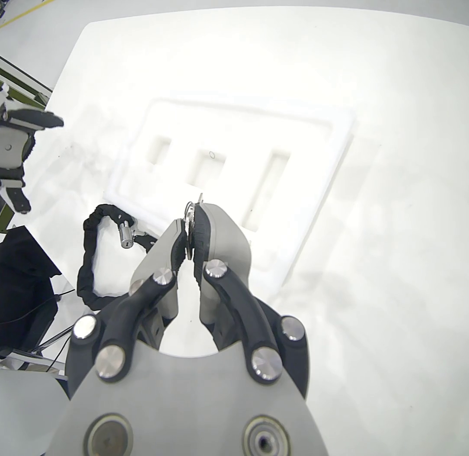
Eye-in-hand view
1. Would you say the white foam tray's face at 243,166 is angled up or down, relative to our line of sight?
Up.
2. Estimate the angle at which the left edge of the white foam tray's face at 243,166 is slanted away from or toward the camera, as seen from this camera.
17° away.
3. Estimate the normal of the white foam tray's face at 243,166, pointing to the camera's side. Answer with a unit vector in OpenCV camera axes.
[-0.30, -0.12, -0.95]
